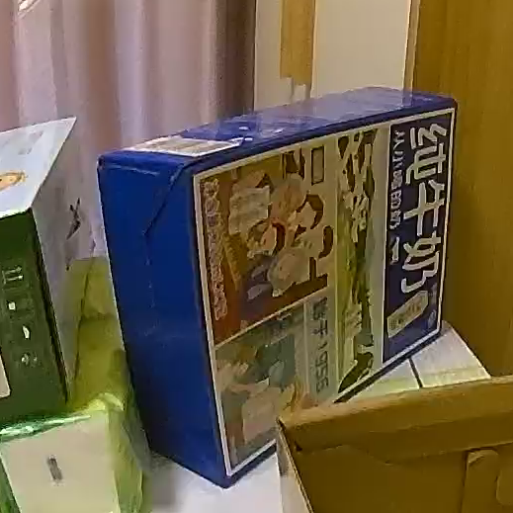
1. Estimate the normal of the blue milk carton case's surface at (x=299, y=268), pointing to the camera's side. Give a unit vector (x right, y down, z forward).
x=0.71, y=0.20, z=-0.68
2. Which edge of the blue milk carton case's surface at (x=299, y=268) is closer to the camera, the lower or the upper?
Upper.
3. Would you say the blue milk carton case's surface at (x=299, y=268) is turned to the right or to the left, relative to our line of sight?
Right.
